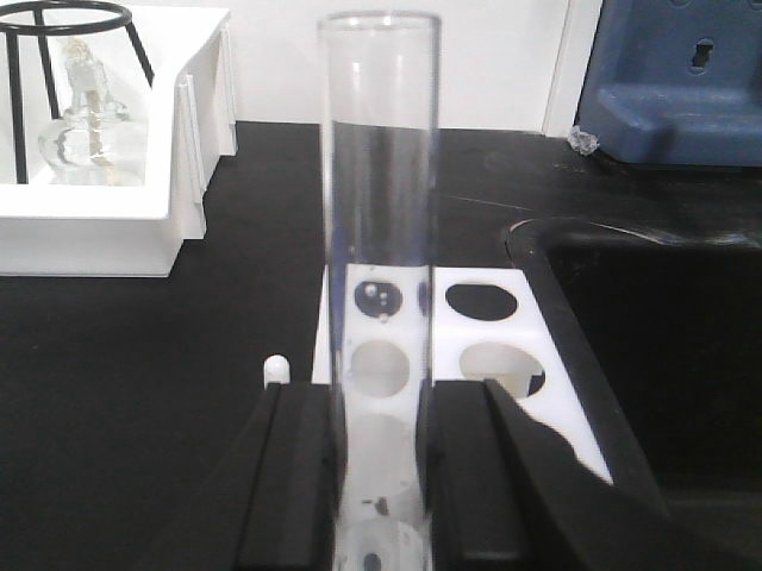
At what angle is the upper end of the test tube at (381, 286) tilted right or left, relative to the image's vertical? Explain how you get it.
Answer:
Ends: upper (387, 12); lower (375, 570)
Result: Right by 1°
